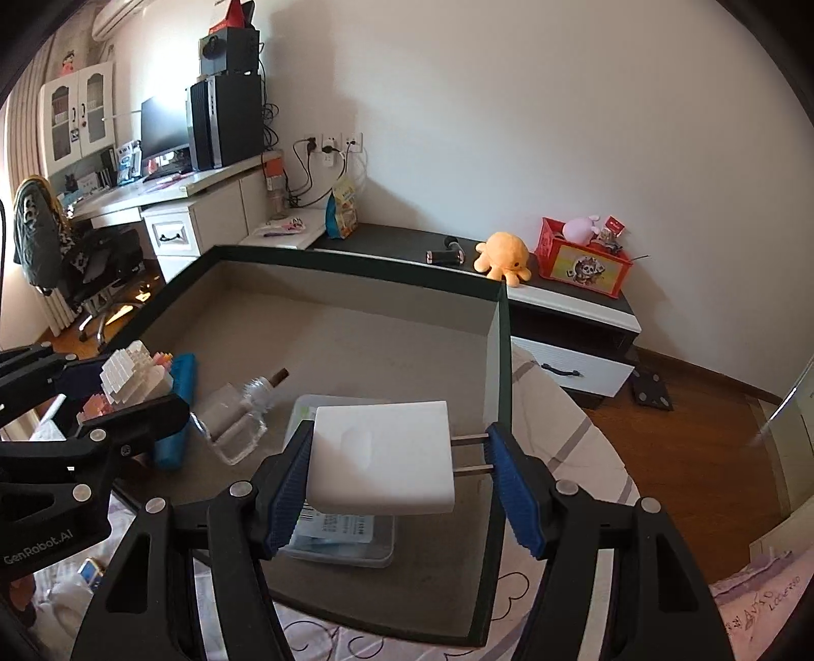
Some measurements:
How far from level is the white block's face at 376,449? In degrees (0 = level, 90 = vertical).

11 deg

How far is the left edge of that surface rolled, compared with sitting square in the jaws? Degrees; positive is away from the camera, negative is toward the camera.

6

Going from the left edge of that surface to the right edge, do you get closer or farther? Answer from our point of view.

Closer

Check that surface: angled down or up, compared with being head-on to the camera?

Up

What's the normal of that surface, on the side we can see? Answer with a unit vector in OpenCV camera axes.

x=-0.08, y=-0.70, z=-0.71

